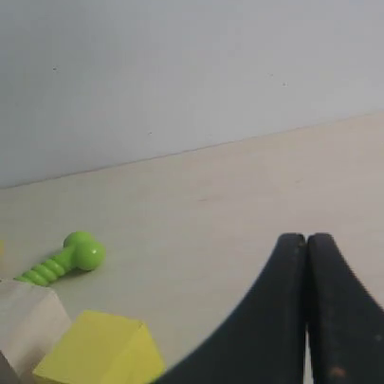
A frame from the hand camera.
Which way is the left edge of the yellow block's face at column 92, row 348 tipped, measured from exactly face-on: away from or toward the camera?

Away

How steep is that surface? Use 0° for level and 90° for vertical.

2 degrees

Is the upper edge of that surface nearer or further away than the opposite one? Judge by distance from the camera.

Further away

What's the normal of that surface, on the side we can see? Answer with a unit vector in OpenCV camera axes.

x=-0.23, y=-0.82, z=-0.52

